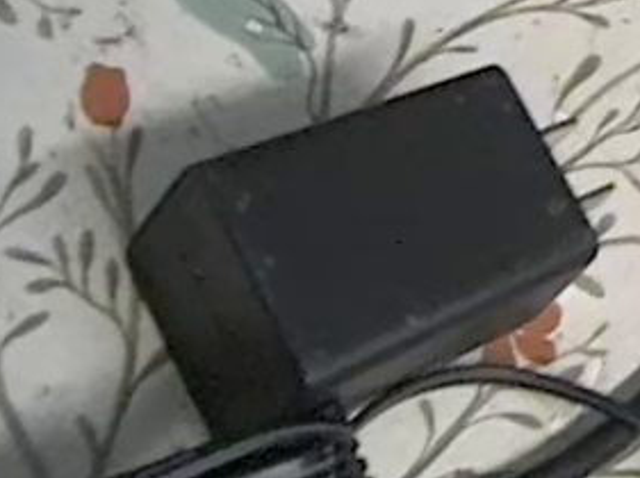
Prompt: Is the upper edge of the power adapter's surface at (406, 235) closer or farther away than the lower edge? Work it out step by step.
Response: Normal (right, down, forward): x=0.34, y=-0.44, z=-0.83
Result: farther away

